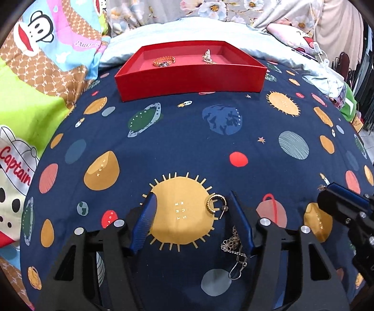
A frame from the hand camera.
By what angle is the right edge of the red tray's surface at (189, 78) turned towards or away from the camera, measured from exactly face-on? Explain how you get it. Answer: Normal (right, down, forward): (0.09, 0.82, -0.56)
Result: Away from the camera by 7°
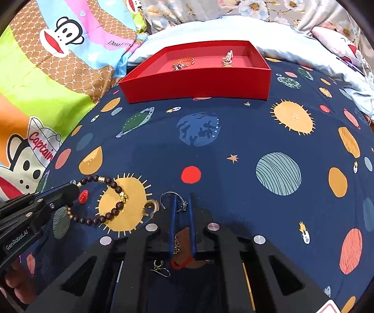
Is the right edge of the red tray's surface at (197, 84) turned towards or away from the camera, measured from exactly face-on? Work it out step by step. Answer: Normal (right, down, forward): (-0.22, 0.82, -0.52)
Result: Towards the camera
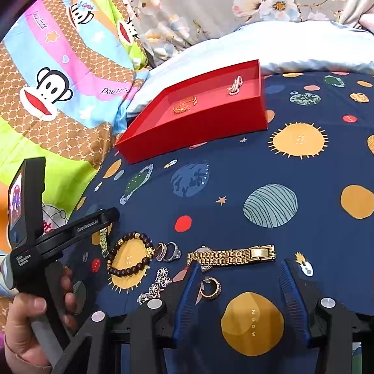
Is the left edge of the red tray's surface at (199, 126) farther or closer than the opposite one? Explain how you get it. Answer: Normal (right, down, forward): (-0.21, 0.77, -0.60)
Result: Farther
